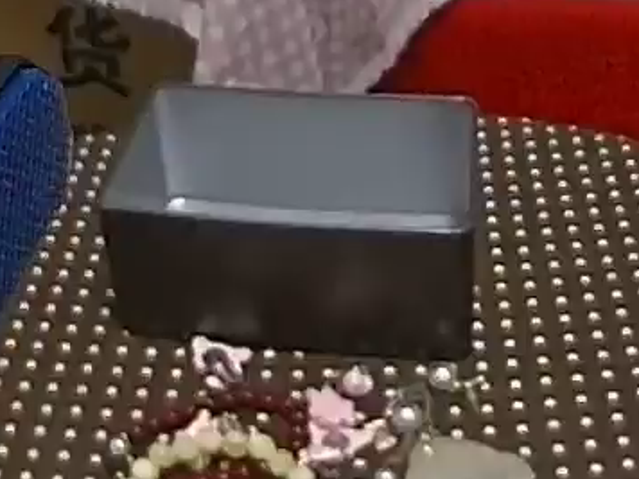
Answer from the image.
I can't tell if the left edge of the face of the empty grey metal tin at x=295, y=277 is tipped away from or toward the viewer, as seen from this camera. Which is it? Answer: Away
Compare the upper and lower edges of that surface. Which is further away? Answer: Lower
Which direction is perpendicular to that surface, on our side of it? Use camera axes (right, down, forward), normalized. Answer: x=-0.15, y=0.63, z=-0.77
